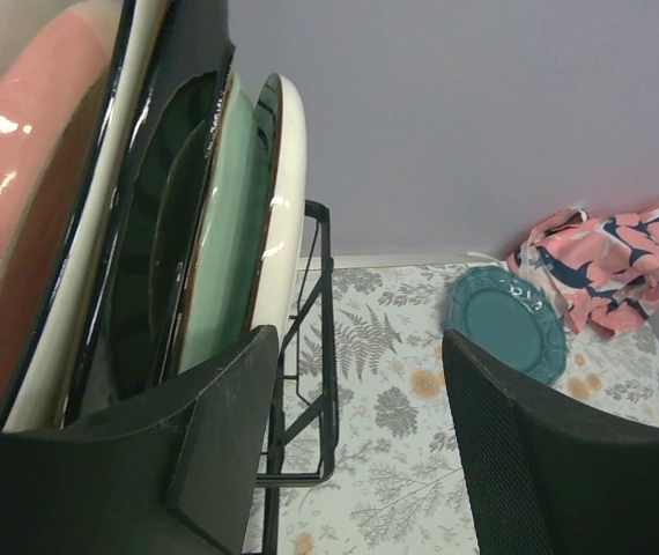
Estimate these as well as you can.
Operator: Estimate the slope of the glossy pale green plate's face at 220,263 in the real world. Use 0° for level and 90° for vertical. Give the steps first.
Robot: Normal (right, down, forward): (0.79, -0.11, -0.60)
Up: (0.29, -0.51, -0.81)
Result: 39 deg
